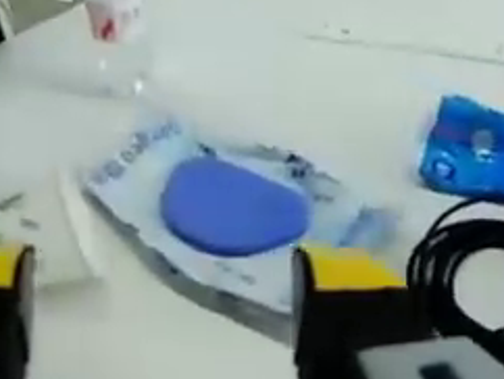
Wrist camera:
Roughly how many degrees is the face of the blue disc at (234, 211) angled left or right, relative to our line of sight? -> left by 6 degrees
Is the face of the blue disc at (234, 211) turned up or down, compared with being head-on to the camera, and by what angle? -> up by 45 degrees
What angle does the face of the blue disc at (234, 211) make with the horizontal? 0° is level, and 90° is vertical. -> 1 degree
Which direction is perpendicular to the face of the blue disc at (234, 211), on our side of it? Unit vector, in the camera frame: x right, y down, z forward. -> (-0.05, -0.74, -0.67)
